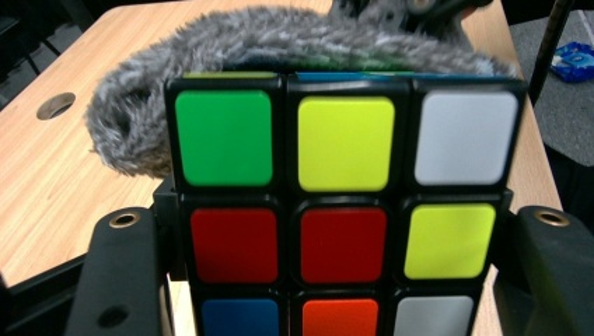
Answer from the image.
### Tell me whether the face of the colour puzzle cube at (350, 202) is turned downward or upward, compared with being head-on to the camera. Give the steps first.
Normal (right, down, forward): (-0.02, 0.31, -0.95)
Result: downward

